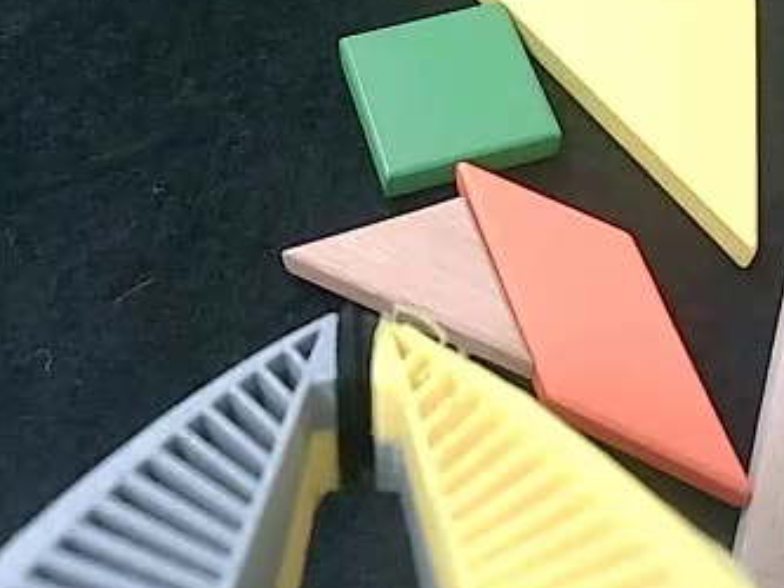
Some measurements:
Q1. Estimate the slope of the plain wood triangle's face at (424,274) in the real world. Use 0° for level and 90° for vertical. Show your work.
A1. Normal (right, down, forward): [-0.07, -0.41, -0.91]
Up: [-0.05, -0.44, -0.90]
Result: 2 degrees

